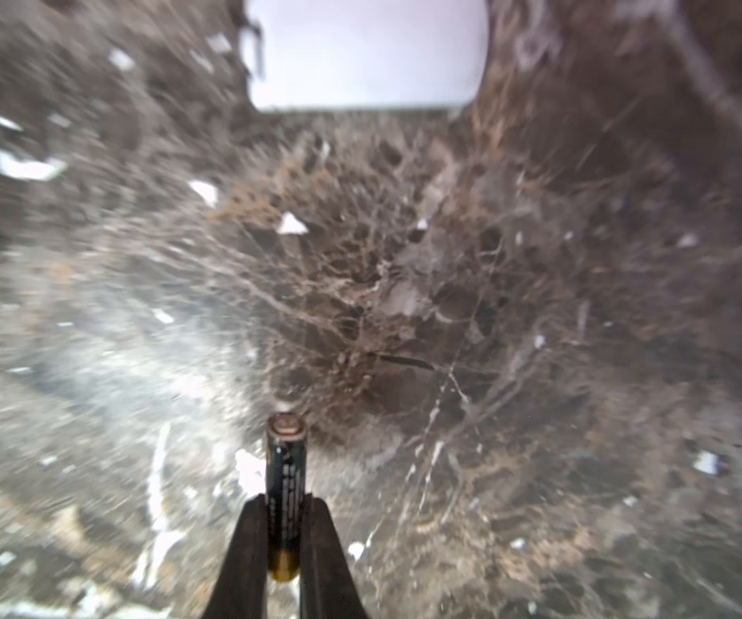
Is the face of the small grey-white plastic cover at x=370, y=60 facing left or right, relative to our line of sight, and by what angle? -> 14 degrees right.
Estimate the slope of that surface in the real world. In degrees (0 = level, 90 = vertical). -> 6 degrees.
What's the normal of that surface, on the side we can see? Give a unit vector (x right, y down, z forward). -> (0.26, 0.19, -0.95)
